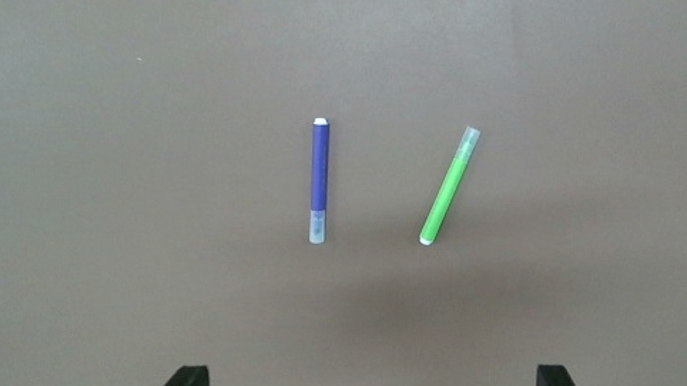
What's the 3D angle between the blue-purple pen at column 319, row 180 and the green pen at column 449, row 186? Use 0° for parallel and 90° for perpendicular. 19°.
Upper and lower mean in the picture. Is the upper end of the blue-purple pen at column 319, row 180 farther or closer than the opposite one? Closer.
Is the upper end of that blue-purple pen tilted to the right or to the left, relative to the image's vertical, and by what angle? Right by 2°.
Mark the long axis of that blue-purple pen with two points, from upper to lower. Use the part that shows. column 321, row 118 and column 316, row 242
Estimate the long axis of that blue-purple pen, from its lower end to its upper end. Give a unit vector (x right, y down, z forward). [0.04, -0.97, -0.24]
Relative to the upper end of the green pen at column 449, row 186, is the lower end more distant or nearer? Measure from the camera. More distant.
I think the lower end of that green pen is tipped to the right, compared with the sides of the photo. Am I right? No.
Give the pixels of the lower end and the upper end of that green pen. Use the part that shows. column 423, row 244 and column 474, row 128
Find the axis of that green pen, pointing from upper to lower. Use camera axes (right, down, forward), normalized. [-0.36, 0.90, 0.23]
